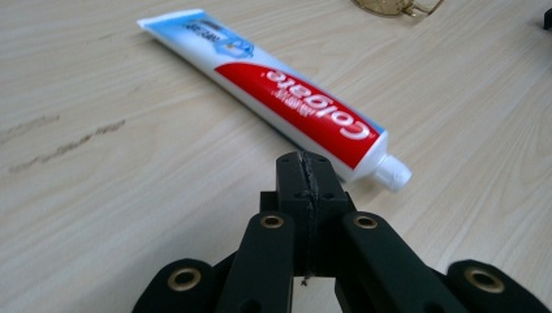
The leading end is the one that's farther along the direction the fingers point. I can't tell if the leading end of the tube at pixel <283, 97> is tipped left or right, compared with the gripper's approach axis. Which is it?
Left
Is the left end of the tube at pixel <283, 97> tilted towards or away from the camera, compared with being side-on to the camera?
Away from the camera
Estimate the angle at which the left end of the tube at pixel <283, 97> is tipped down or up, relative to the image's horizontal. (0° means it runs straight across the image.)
36° up
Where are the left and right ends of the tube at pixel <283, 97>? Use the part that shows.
<147, 1> and <404, 185>
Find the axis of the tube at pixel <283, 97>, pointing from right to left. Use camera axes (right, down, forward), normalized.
x=-0.74, y=-0.60, z=0.31
